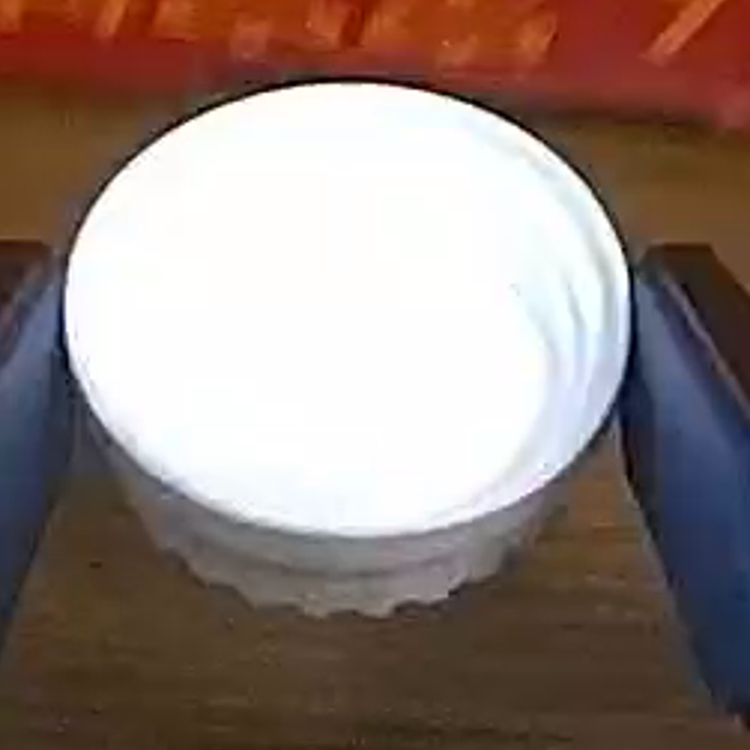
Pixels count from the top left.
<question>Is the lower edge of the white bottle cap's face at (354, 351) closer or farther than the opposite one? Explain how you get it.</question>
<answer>Normal (right, down, forward): x=-0.01, y=-0.37, z=-0.93
Result: Closer</answer>
